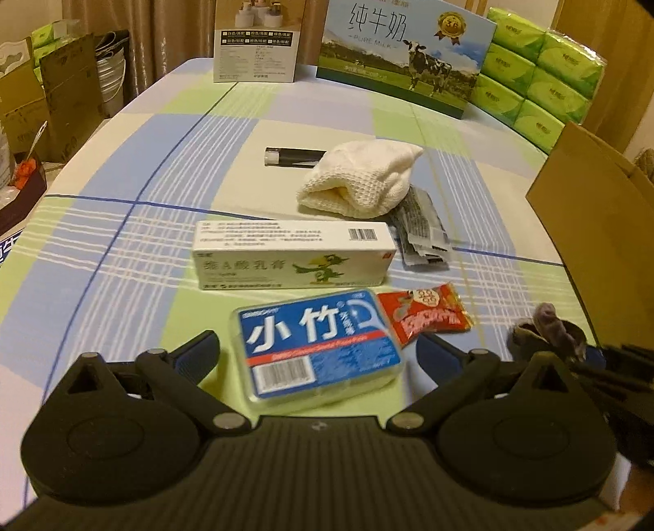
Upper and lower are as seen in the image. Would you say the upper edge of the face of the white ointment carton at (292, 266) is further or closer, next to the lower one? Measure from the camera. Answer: closer
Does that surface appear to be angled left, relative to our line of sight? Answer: no
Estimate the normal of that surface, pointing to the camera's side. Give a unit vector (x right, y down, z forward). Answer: [0.18, 0.72, -0.67]
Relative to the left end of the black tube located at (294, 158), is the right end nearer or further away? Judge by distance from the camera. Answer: further away
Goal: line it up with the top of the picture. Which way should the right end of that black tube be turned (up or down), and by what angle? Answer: turn it 2 deg up
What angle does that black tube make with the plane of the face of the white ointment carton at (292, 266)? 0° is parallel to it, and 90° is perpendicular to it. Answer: 1 deg
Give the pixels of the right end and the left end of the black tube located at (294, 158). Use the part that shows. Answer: (325, 159) and (264, 157)
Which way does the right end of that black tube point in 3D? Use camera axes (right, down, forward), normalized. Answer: [0.97, -0.03, 0.25]
